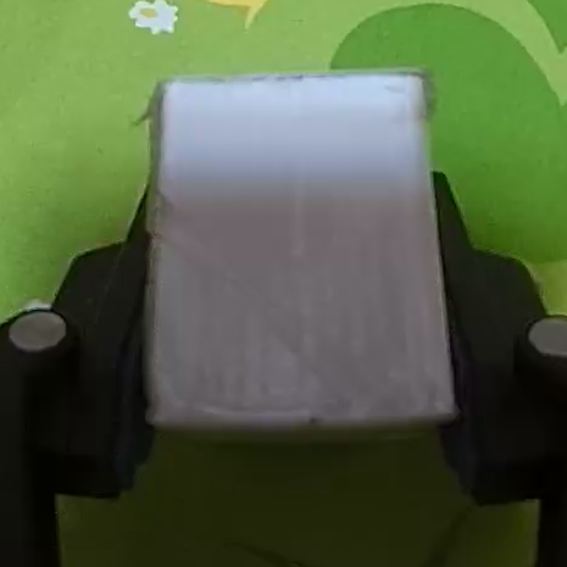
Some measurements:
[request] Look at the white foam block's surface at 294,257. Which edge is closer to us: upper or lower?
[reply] lower
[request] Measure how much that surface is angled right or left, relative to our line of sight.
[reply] 0 degrees
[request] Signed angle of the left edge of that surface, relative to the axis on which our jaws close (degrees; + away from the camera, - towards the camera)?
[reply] 0
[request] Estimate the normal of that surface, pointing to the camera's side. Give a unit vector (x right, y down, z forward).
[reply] x=-0.01, y=-0.21, z=-0.98
